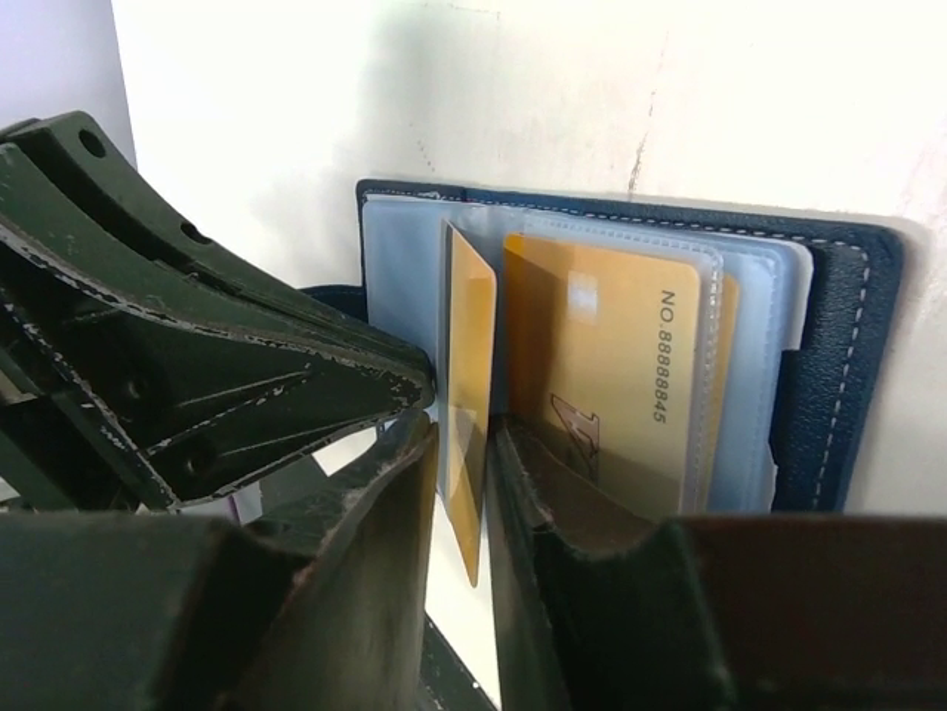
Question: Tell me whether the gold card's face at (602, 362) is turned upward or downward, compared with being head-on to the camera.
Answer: down

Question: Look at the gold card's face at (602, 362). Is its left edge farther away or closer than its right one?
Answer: farther away

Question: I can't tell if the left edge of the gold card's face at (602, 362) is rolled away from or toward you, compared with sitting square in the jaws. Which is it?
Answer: away

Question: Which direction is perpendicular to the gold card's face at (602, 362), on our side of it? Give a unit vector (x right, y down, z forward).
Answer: x=-0.79, y=0.21, z=-0.57

